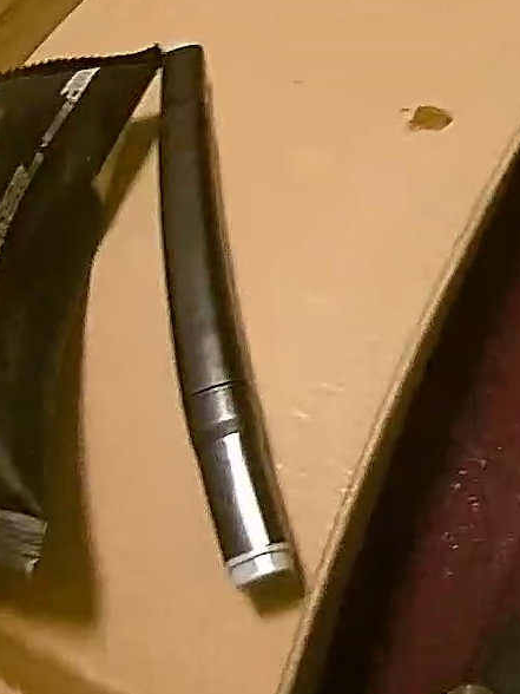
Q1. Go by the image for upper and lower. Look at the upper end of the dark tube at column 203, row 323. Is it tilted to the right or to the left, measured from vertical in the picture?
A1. left

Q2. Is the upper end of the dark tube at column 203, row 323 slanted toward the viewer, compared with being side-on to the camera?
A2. no

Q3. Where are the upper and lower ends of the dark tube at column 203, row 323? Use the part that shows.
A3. column 182, row 46 and column 272, row 593

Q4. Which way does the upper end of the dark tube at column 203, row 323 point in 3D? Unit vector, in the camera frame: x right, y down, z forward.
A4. [-0.21, -0.84, 0.50]

